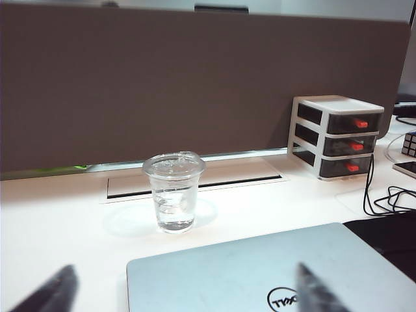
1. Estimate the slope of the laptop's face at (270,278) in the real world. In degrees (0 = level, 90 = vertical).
0 degrees
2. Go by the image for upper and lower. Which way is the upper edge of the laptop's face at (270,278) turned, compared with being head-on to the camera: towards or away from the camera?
Away from the camera
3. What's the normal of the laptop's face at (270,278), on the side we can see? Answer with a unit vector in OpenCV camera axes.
(0.02, -0.93, -0.35)
